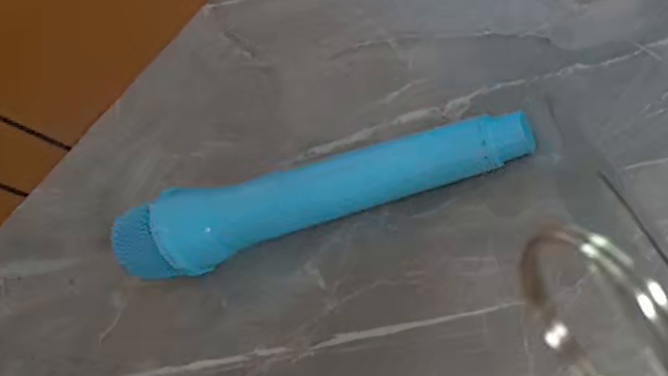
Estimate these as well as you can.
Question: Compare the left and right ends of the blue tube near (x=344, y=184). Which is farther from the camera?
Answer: Left.

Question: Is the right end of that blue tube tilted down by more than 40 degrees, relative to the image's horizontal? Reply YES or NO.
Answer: NO

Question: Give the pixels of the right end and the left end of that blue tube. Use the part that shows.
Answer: (x=529, y=126) and (x=116, y=255)

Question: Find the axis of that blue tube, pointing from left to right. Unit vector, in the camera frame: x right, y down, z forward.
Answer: x=0.87, y=-0.30, z=-0.39

